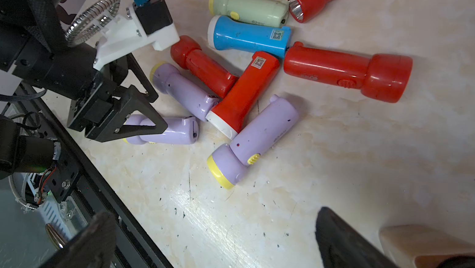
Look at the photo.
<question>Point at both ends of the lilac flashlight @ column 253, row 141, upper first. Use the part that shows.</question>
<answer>column 290, row 103 and column 216, row 179</answer>
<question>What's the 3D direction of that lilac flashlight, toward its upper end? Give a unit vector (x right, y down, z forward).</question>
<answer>[0.72, -0.69, -0.02]</answer>
